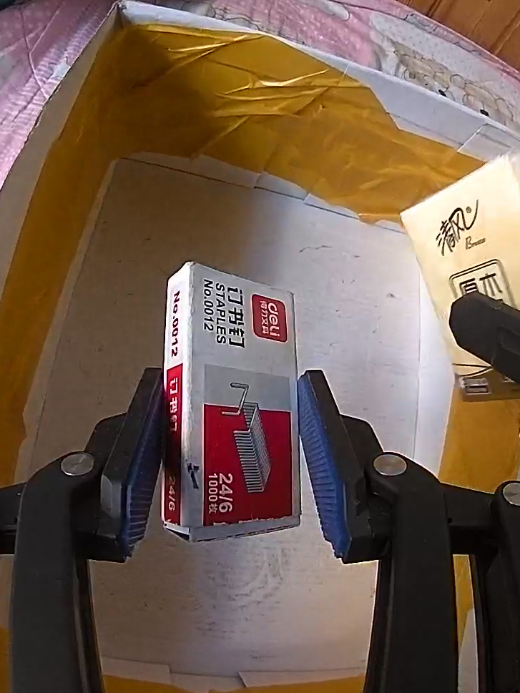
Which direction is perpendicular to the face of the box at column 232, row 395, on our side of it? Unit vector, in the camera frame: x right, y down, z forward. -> (0.62, -0.21, -0.75)
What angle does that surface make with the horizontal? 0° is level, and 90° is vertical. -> 24 degrees.
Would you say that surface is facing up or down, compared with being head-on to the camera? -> Up.
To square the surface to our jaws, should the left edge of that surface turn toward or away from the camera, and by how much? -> Turn it 34 degrees away from the camera.
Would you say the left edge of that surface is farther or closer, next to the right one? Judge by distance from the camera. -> Closer.
